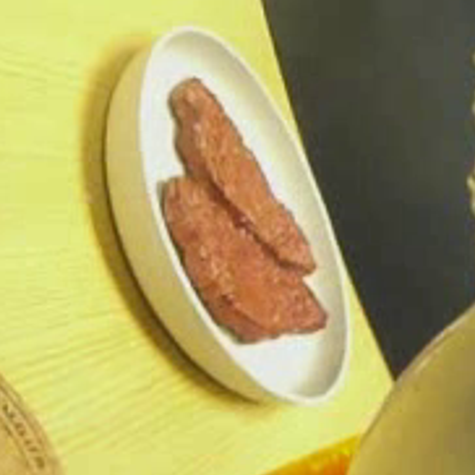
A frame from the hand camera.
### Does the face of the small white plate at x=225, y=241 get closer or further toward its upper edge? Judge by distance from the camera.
Further

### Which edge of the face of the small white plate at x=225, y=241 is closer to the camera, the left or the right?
The left edge

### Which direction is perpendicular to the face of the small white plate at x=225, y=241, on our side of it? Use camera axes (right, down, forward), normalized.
x=0.82, y=-0.34, z=-0.46

